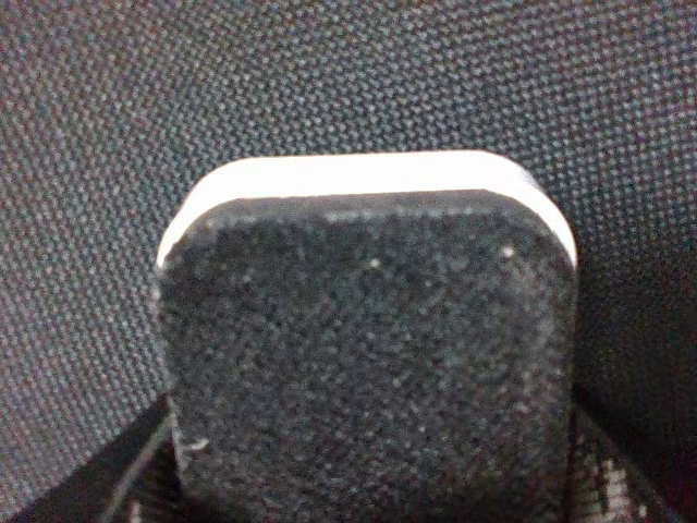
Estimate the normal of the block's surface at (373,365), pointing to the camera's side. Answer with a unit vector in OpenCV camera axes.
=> (-0.01, 0.34, -0.94)
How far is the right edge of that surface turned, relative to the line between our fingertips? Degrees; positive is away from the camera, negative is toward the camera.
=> -1
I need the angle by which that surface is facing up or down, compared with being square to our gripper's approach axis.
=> Up by 2 degrees
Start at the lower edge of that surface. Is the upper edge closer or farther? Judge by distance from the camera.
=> Closer
